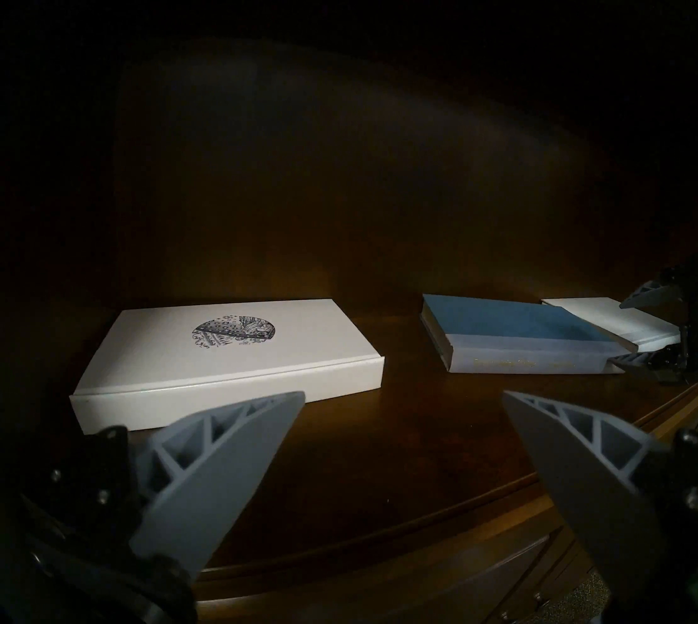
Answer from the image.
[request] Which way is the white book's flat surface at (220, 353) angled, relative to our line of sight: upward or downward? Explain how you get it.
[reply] Normal (right, down, forward): [0.07, -0.92, -0.38]
Result: Up.
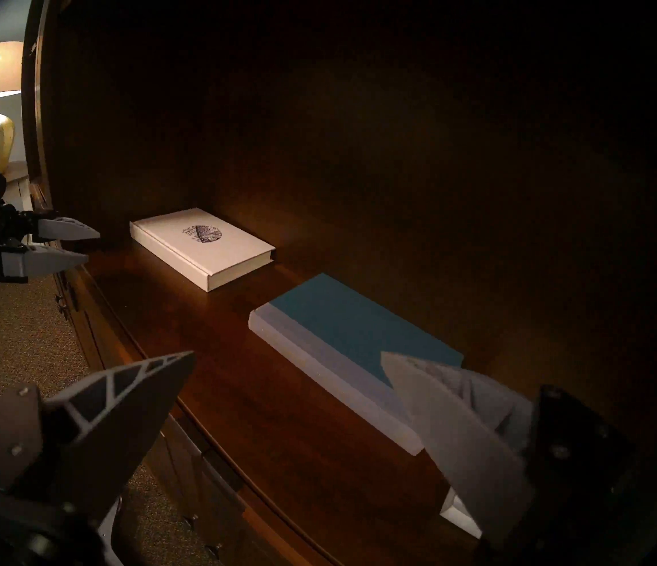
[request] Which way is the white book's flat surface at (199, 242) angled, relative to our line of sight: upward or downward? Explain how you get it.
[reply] Normal (right, down, forward): [0.24, -0.81, -0.53]
Result: Up.
